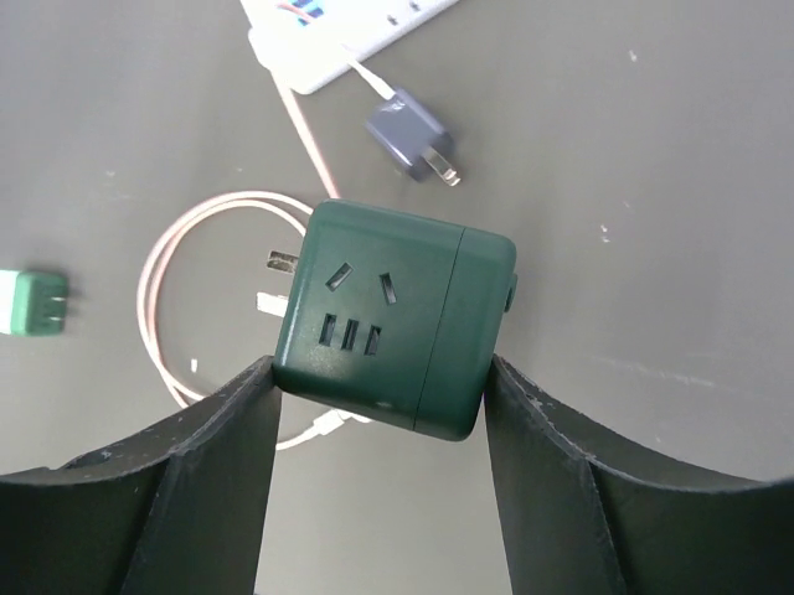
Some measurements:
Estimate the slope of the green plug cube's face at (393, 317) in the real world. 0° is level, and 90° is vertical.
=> 9 degrees
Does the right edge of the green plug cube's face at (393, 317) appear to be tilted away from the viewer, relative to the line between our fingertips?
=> no
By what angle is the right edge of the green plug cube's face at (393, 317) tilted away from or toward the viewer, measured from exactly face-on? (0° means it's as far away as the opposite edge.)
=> toward by 9 degrees
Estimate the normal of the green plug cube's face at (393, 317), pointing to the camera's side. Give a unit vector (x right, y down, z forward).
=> (-0.15, -0.10, -0.98)
